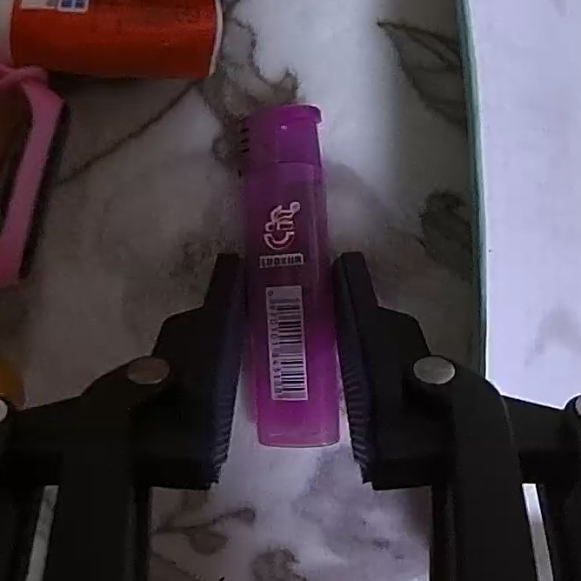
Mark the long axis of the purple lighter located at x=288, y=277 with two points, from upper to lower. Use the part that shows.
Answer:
x=279, y=105 and x=297, y=447
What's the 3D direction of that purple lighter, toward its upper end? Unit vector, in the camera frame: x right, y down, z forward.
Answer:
x=-0.05, y=-1.00, z=-0.06
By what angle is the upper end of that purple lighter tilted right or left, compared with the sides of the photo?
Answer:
3 degrees left
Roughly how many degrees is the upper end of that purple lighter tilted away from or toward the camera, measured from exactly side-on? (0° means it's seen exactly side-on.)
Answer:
2 degrees toward the camera
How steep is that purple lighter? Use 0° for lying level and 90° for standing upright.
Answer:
2 degrees
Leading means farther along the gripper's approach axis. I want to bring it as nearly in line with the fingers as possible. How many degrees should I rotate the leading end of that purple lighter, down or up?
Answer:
Turn it 61 degrees down
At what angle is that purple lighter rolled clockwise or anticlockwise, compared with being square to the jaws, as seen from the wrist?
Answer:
3 degrees anticlockwise
